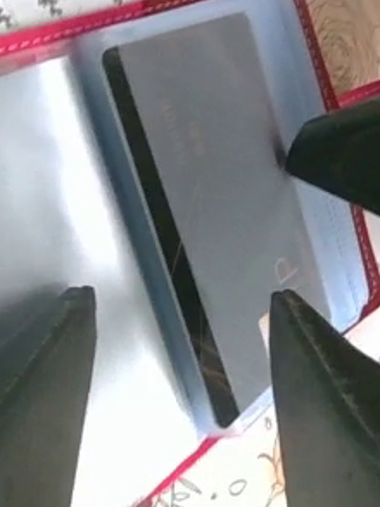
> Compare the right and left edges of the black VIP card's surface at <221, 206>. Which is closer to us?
left
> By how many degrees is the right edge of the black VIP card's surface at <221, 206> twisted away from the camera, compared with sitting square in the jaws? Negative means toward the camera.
47
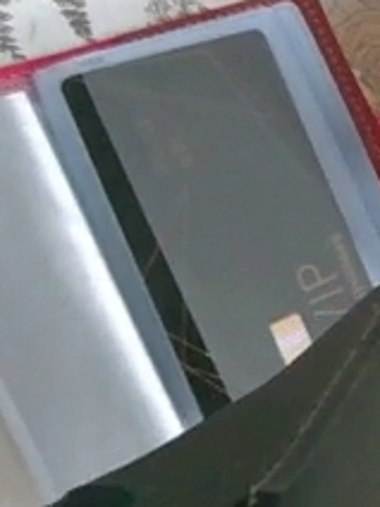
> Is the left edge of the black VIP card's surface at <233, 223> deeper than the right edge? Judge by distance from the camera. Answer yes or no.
no
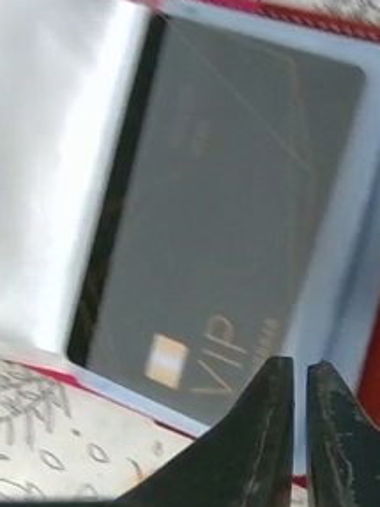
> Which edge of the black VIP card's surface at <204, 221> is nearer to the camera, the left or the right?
right
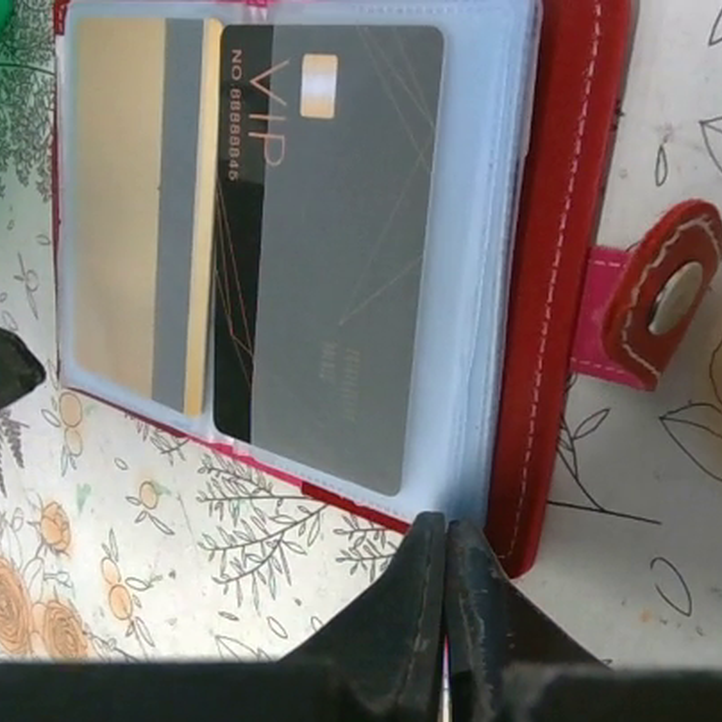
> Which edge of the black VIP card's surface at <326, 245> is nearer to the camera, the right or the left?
right
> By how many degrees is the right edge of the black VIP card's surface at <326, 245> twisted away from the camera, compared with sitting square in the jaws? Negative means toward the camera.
-33
